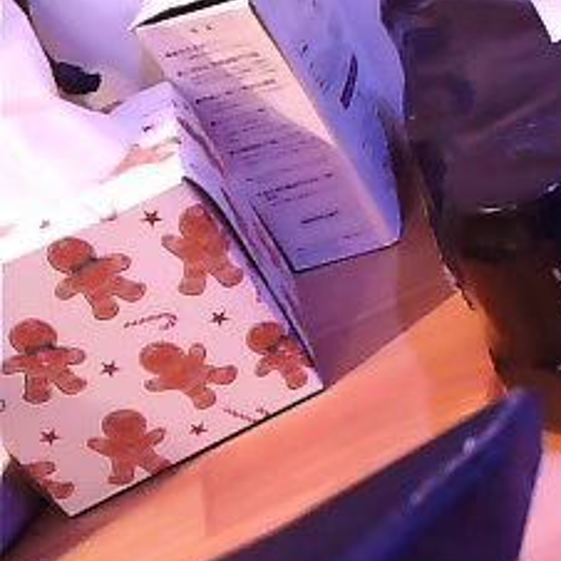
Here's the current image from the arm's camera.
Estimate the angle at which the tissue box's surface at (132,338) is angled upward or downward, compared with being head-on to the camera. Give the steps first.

Normal (right, down, forward): (0.14, 0.52, -0.84)
Result: 34 deg downward.

